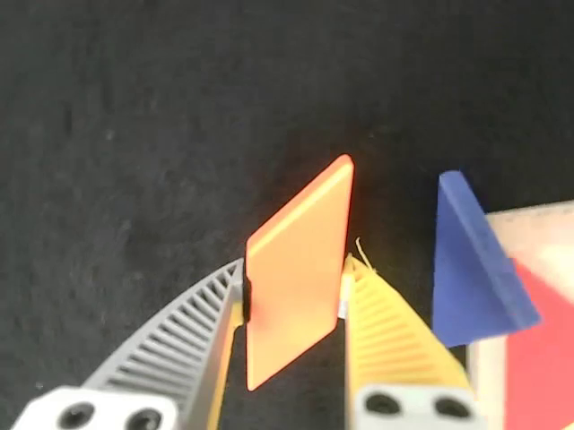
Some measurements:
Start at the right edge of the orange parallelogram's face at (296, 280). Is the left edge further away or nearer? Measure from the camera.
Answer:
Nearer.
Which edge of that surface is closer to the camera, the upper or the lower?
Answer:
The upper edge.
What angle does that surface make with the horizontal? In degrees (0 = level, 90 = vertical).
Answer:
9 deg.
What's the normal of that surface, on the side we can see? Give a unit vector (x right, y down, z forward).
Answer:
[0.13, 0.48, -0.87]
